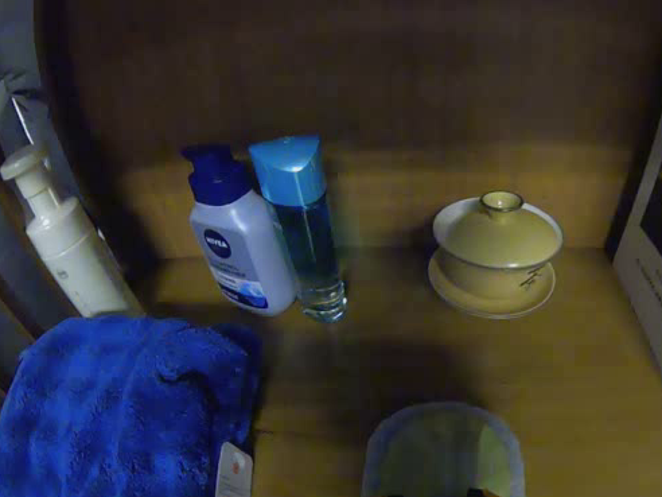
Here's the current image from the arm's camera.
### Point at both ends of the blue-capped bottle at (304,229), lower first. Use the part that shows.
(330,321) and (282,138)

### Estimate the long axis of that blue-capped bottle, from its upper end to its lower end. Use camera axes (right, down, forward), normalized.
x=0.16, y=0.76, z=0.63

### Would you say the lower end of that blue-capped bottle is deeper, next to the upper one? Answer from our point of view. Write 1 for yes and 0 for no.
1

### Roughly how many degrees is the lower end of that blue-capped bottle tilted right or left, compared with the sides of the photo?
right by 15 deg

